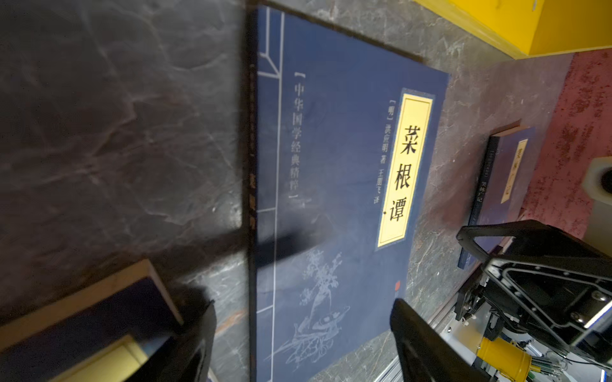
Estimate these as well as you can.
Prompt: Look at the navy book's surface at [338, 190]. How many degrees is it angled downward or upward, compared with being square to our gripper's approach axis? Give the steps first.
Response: Normal (right, down, forward): [0.55, 0.27, -0.79]
Fingers: [-0.02, -0.45, 0.89]
Result: 8° upward

